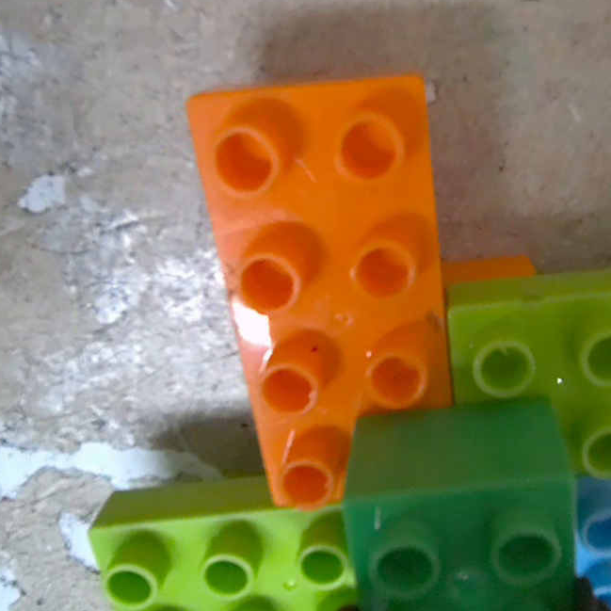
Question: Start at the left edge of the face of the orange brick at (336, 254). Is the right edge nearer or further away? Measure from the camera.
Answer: Nearer

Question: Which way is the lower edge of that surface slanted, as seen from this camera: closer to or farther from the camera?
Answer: Farther from the camera

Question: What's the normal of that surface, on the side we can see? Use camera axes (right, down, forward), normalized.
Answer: x=-0.19, y=0.38, z=-0.91

